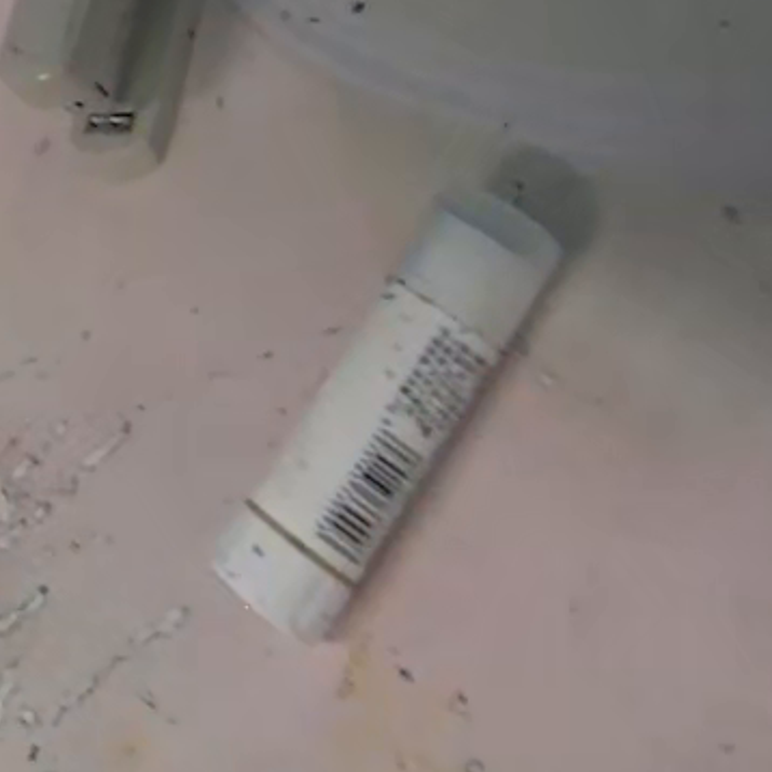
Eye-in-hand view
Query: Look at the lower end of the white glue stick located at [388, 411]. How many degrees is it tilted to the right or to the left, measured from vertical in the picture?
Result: 32 deg left
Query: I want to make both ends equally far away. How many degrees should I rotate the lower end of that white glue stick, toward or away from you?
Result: Turn it 2 deg away from me
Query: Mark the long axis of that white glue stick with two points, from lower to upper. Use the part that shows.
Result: [260, 614] and [516, 208]
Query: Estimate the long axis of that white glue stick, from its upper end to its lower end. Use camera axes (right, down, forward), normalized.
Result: (-0.56, 0.83, -0.04)
